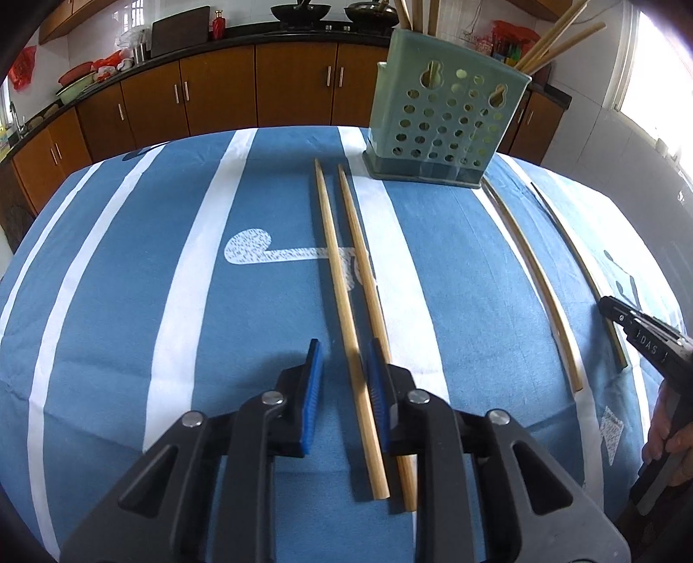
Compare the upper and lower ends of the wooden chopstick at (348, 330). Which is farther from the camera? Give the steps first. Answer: Ends: upper (316, 159); lower (382, 499)
Axis, lower to upper (right, down, forward): [-0.17, -0.81, 0.57]
Result: Upper.
